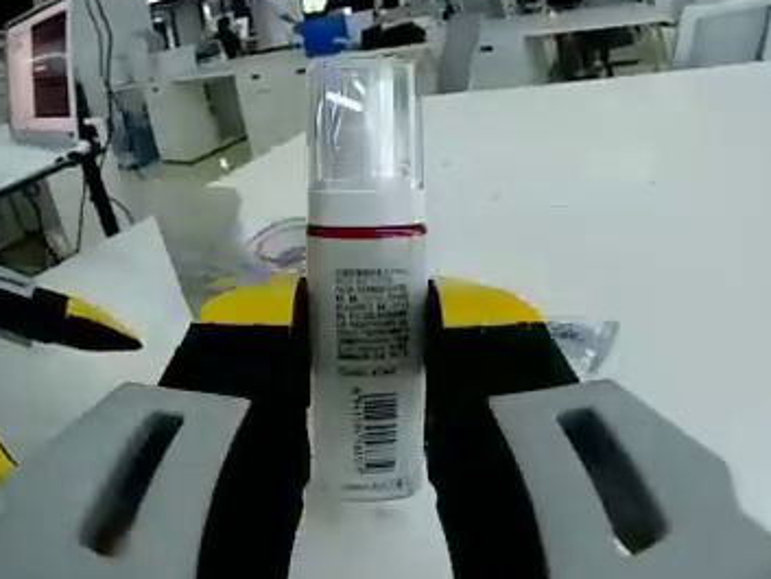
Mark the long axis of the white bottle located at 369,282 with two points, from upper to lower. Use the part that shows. 365,59 and 372,499
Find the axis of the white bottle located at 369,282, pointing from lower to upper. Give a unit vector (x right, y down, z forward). x=-0.01, y=-0.97, z=-0.24
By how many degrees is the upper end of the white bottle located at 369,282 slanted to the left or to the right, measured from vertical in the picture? Left by 1 deg.
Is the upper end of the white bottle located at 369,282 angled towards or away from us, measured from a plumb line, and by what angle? Away by 20 deg.
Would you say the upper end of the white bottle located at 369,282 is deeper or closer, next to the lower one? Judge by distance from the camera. Closer.
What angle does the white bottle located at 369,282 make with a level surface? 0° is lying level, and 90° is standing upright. 67 deg.
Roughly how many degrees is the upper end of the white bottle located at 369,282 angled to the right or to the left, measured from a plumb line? Right by 12 deg.
